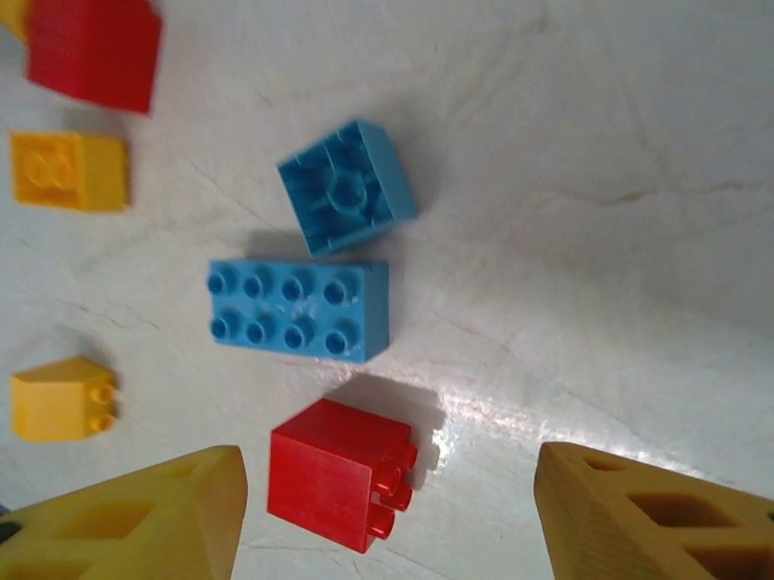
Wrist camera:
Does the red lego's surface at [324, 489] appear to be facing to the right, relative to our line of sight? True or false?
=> False.
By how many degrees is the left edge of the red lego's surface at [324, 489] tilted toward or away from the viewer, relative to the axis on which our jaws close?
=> Away from the viewer by 23 degrees.
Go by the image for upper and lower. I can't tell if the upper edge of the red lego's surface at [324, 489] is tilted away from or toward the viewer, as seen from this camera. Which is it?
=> Toward the viewer.
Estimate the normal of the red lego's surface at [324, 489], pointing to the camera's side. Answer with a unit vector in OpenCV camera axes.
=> (-0.39, 0.14, -0.91)
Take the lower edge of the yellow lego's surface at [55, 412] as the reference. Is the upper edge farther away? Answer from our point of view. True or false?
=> False.
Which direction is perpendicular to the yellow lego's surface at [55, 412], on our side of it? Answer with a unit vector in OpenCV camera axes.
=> (0.31, 0.29, -0.91)
